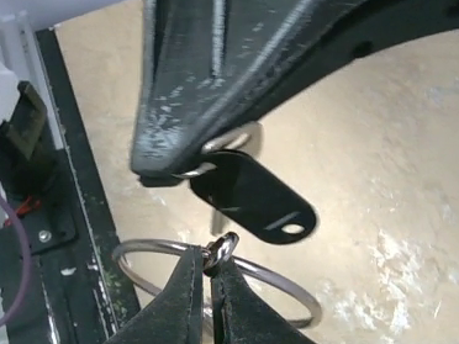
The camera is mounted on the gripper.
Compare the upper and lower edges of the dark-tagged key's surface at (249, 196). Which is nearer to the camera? upper
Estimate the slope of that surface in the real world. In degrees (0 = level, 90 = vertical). 49 degrees
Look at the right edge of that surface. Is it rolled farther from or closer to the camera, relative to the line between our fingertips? farther
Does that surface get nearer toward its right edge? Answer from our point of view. no
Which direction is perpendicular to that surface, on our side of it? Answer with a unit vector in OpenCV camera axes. [0.25, 0.27, -0.93]
